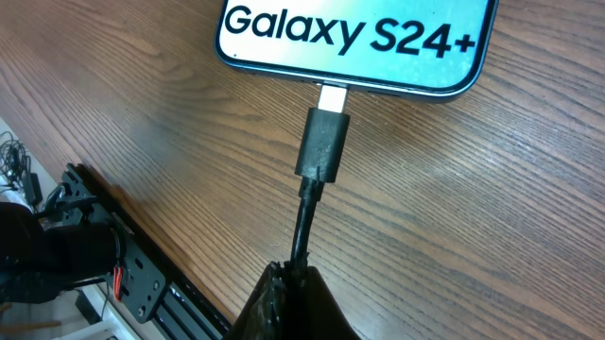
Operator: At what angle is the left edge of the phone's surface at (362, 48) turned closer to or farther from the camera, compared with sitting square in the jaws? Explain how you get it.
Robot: Normal (right, down, forward): [-0.20, 0.05, -0.98]
Line between the fingertips: [1.00, 0.01, 0.00]
Result: farther by 12 deg
